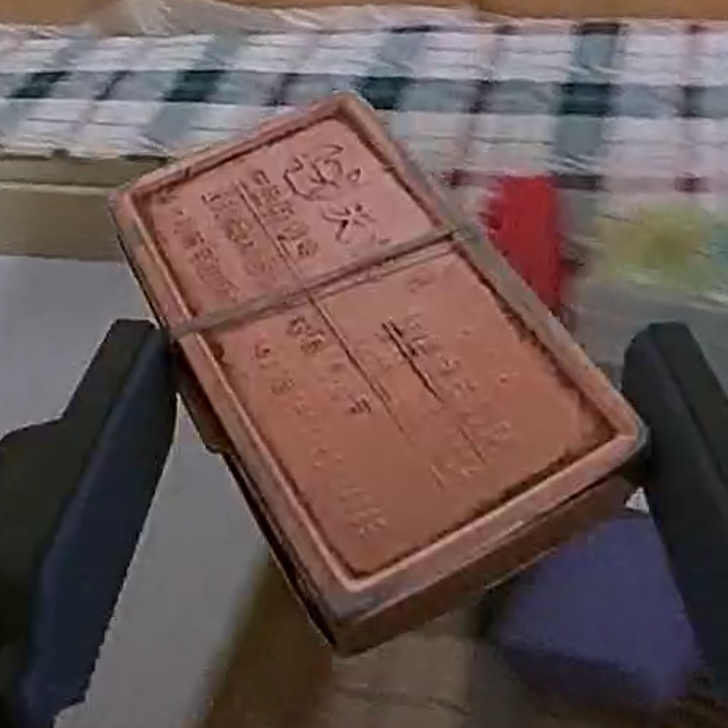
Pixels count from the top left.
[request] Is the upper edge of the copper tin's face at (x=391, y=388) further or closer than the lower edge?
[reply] further
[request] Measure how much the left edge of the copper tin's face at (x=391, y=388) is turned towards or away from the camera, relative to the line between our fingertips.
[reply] 4 degrees away
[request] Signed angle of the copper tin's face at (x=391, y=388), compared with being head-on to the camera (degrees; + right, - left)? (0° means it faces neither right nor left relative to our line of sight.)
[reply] -4
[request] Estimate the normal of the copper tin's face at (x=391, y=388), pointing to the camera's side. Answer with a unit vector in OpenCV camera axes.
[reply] (-0.08, -0.53, -0.84)
